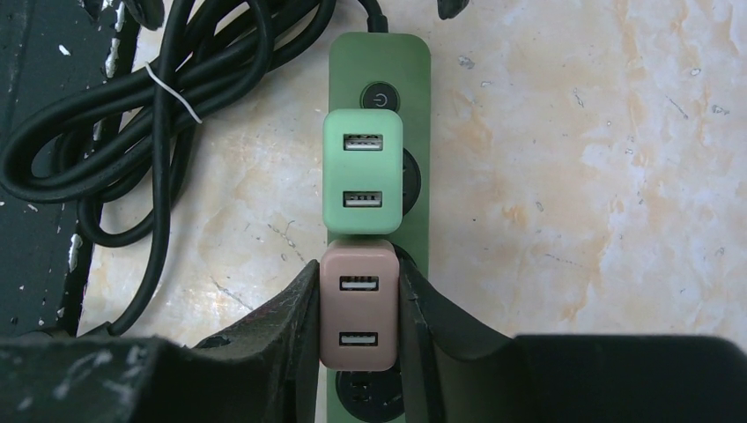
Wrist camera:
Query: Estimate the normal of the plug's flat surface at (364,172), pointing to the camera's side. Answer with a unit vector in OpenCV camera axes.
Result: [0.05, 0.01, -1.00]
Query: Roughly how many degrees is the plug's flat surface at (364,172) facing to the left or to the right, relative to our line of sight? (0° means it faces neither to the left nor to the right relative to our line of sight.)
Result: Right by 1 degree.
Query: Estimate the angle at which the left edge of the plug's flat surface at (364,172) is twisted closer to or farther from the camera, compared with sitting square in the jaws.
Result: Closer by 2 degrees.
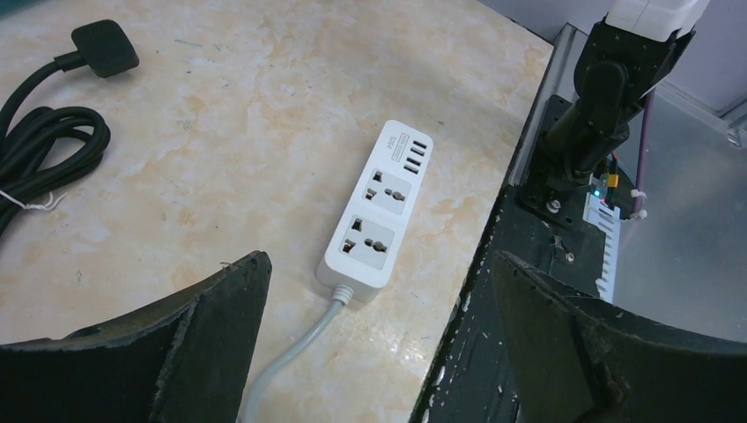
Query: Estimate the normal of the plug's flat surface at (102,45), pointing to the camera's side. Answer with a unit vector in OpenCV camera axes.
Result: [0.40, -0.09, -0.91]
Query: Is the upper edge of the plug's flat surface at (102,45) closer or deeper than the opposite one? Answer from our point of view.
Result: Deeper.
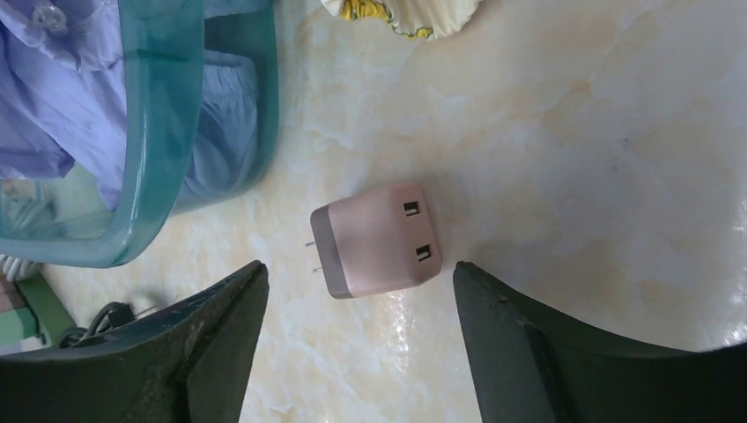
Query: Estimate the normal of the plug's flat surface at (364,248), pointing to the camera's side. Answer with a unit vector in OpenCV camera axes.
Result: [-0.53, 0.10, -0.84]
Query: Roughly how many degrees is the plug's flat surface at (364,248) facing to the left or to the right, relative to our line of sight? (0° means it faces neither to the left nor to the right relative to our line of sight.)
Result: Left by 34 degrees.
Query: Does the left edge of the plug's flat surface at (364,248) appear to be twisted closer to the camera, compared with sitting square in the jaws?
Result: No.
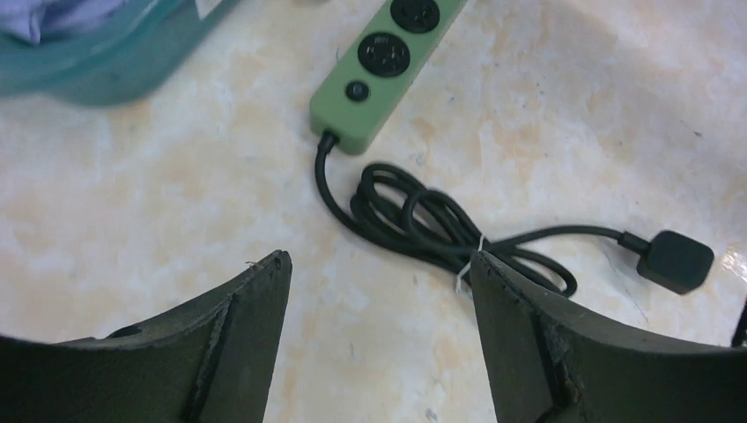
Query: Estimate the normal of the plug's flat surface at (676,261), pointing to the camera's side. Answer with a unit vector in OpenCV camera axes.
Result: [-0.23, -0.28, -0.93]
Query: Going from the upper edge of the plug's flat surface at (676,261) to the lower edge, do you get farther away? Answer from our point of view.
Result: No.
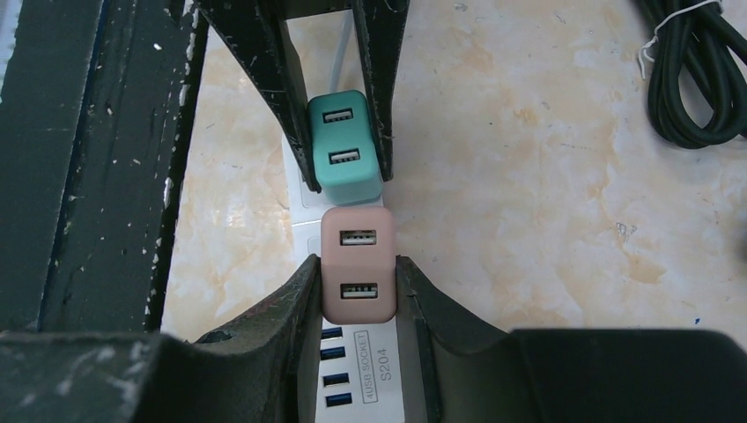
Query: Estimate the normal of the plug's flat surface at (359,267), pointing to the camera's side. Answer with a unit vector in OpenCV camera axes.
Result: [0.03, -0.16, -0.99]
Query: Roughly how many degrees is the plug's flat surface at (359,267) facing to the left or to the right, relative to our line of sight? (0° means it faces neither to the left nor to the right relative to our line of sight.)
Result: 0 degrees.
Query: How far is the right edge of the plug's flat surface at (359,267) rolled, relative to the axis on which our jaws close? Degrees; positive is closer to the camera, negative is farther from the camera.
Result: -1
